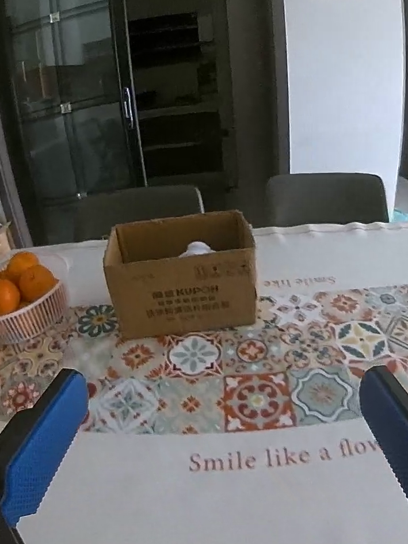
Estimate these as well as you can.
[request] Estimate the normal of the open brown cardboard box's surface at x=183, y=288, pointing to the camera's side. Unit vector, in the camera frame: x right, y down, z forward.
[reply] x=0.08, y=0.54, z=-0.84
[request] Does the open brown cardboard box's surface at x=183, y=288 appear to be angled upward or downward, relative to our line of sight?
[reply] downward
